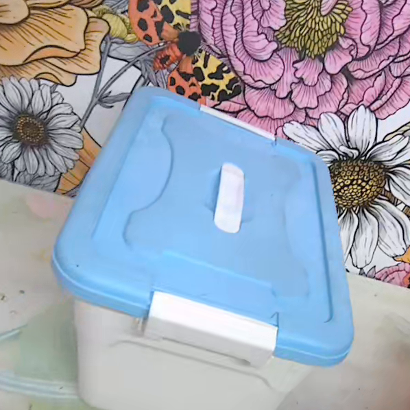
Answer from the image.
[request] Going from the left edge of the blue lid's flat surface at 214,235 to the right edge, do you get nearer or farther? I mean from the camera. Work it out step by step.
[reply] Normal (right, down, forward): (0.27, -0.81, -0.51)
Result: Farther
